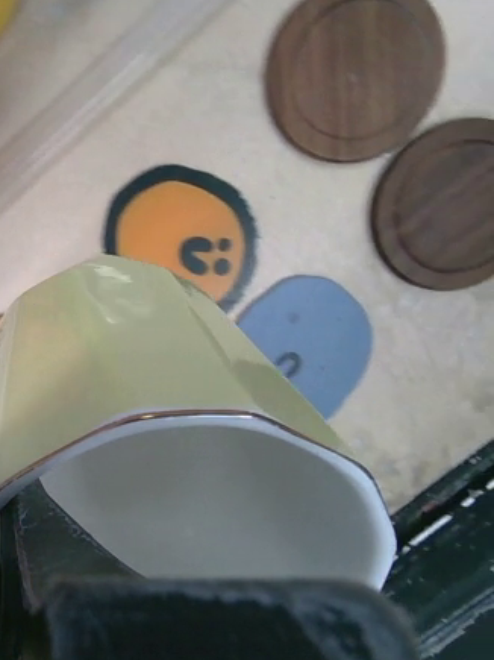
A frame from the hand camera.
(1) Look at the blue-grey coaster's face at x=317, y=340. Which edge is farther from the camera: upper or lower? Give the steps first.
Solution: Normal (right, down, forward): x=0.33, y=0.20, z=-0.92
Result: the lower edge
